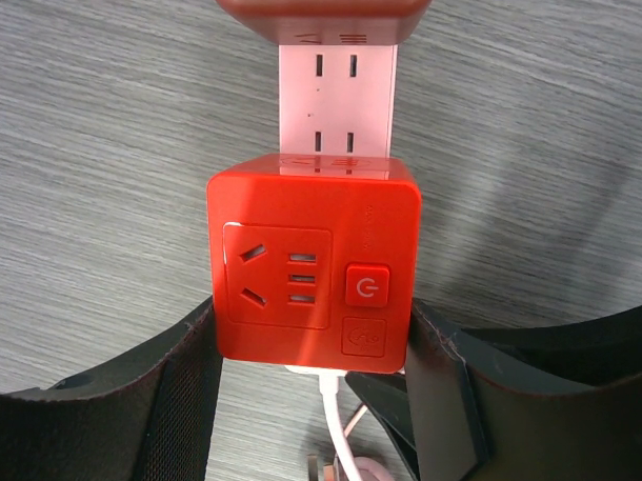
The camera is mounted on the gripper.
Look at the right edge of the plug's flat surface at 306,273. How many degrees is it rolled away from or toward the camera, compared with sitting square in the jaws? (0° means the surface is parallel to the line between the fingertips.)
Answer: Toward by 5°
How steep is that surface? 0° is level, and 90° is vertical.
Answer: 2°
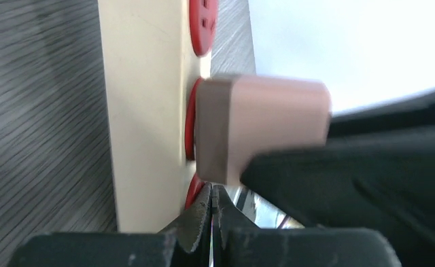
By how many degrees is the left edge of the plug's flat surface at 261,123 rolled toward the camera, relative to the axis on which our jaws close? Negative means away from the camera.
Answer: -16
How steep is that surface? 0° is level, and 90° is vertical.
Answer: 85°
